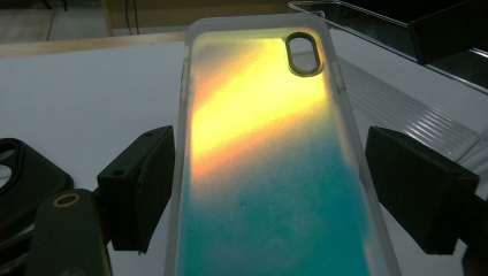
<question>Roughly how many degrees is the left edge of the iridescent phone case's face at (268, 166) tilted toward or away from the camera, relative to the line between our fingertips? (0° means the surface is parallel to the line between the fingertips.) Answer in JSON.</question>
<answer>{"direction": "away", "degrees": 2}</answer>
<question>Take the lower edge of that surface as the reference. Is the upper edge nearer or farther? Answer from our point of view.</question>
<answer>farther</answer>
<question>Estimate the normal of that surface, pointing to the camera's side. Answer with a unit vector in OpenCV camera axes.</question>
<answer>(-0.04, -0.47, -0.88)</answer>
